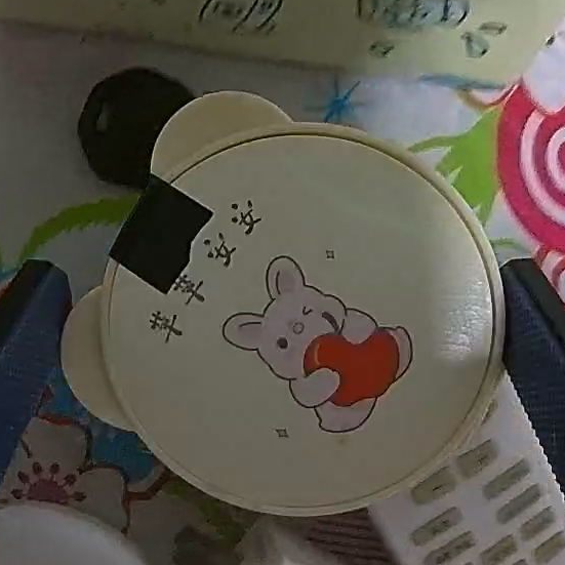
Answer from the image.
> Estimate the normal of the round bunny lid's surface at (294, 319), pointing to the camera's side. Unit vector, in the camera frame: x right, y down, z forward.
x=-0.06, y=0.05, z=-1.00
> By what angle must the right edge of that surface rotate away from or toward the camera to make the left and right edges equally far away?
turn it 2 degrees away from the camera
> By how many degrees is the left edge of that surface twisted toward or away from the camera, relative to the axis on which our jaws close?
4 degrees away from the camera
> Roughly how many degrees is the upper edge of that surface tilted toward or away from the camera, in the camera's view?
6 degrees toward the camera
